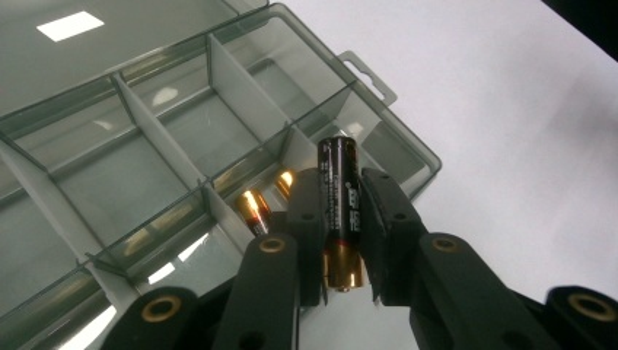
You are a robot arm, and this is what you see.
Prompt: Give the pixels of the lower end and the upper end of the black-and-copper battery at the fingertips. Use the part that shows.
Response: <344, 290> and <338, 137>

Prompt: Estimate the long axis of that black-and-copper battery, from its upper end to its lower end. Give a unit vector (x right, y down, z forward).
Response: [0.02, 0.99, -0.17]

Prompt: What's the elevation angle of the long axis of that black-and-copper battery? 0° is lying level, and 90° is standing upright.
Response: 13 degrees

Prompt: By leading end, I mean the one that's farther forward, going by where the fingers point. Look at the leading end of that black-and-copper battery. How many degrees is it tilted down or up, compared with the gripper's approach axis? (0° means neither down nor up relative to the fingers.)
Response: Up by 63 degrees

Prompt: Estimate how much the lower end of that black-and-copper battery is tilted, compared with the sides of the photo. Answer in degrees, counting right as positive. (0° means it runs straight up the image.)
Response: 2

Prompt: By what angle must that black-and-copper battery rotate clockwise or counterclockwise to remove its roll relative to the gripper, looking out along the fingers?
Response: Turn it clockwise by 1 degree

